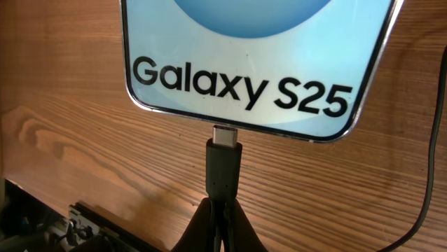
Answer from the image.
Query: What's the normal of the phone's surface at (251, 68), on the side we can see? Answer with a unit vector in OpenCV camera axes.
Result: (-0.26, 0.32, -0.91)
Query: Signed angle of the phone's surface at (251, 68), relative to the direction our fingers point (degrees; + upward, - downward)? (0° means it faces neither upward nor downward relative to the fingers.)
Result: 5
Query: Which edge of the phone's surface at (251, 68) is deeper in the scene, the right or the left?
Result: Left
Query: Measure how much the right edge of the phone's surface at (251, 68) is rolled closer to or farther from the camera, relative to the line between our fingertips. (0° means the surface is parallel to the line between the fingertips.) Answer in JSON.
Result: {"direction": "closer", "degrees": 15}
